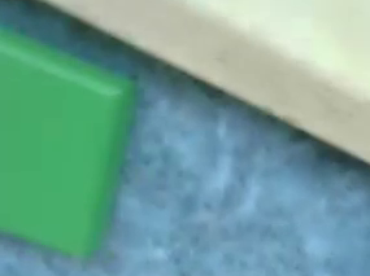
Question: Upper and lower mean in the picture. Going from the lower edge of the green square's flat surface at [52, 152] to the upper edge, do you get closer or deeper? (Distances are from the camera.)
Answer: closer

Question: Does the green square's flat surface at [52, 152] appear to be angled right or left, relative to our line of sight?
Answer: left

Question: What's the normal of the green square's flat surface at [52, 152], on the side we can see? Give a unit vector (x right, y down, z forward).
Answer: [-0.32, 0.30, -0.90]

